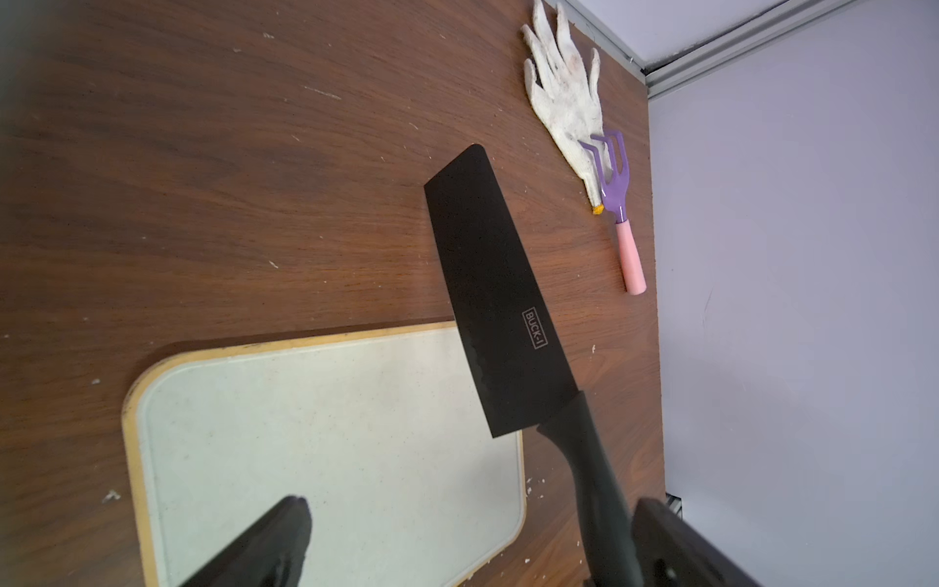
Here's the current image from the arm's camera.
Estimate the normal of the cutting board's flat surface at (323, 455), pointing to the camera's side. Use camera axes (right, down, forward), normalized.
x=0.64, y=-0.05, z=-0.76
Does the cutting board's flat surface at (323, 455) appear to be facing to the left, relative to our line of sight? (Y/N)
N
